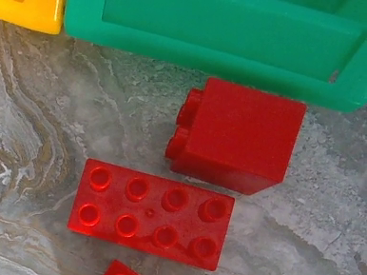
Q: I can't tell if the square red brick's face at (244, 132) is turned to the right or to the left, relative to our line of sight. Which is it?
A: to the right
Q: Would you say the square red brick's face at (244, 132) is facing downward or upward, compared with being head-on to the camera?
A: upward
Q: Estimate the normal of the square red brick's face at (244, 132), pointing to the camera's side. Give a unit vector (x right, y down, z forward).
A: (0.19, -0.26, -0.95)
